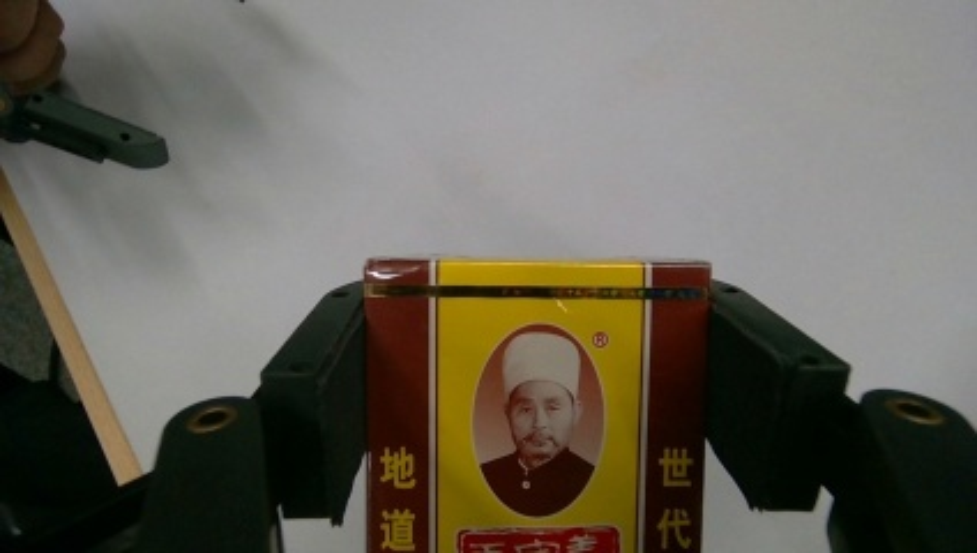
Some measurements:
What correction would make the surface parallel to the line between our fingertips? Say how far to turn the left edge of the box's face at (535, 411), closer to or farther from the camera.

turn it farther from the camera by 1 degree

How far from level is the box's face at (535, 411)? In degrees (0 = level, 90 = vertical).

26 degrees

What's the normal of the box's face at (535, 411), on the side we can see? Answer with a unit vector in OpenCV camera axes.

(0.02, 0.02, -1.00)

